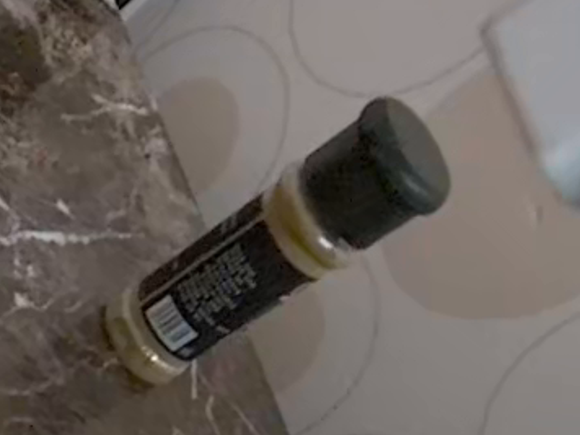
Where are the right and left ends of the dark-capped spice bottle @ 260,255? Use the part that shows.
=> 432,136 and 115,356
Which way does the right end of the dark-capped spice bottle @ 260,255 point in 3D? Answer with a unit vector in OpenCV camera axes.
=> (0.78, -0.52, -0.35)
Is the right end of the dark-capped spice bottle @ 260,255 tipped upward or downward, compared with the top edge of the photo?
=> up
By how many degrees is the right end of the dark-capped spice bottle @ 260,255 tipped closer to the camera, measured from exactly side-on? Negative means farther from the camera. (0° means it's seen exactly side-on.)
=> 22
